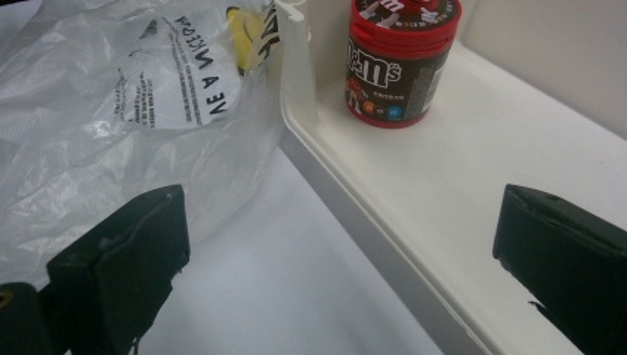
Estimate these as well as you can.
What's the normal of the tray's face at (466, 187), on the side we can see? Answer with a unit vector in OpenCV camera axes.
(0.00, -0.57, -0.82)
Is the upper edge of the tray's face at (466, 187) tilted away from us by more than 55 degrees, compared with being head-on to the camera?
No.
